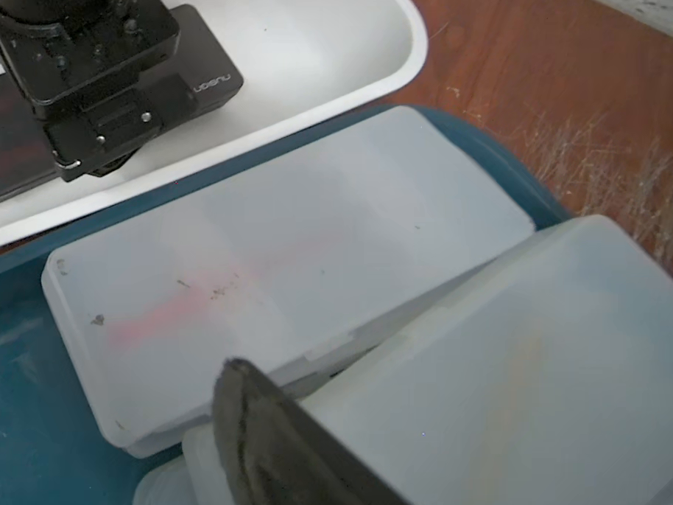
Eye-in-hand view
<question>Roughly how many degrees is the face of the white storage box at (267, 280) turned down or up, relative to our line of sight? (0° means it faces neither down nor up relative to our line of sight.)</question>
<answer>17° up</answer>
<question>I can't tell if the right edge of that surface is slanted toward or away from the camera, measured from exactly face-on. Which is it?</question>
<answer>Away</answer>
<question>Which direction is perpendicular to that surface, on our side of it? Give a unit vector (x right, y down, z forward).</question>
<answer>x=0.48, y=-0.33, z=-0.82</answer>
